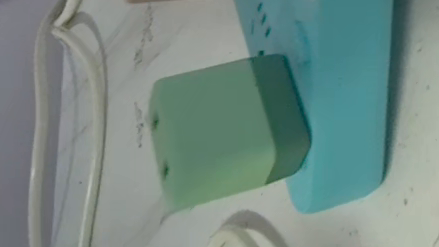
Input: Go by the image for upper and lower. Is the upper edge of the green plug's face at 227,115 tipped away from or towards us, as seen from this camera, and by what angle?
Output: Away by 29°.
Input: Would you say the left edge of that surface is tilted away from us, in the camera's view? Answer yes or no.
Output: No.
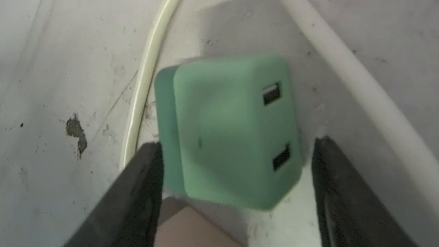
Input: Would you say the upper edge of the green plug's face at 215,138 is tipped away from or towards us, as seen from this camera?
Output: Towards.
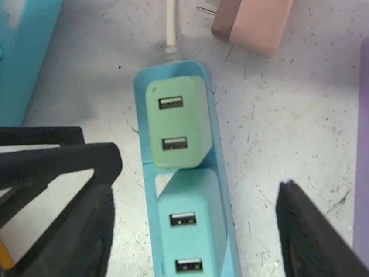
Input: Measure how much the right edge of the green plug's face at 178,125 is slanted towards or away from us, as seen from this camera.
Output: Towards by 12°.
